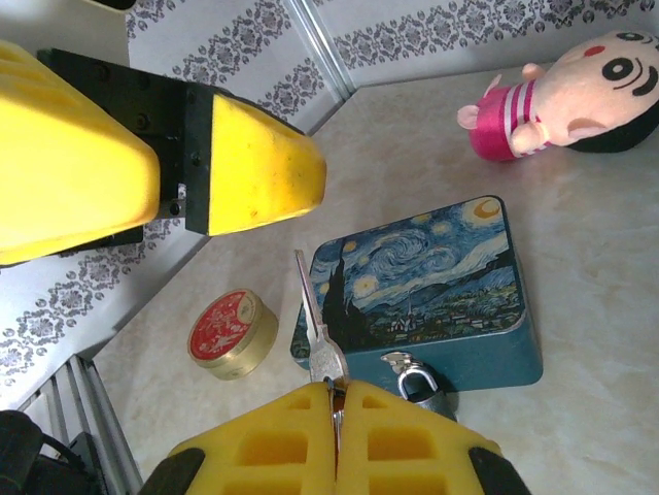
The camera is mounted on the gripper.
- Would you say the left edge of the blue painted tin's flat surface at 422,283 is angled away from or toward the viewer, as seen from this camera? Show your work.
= Normal (right, down, forward): x=-0.49, y=-0.66, z=-0.58
Result: Away from the viewer
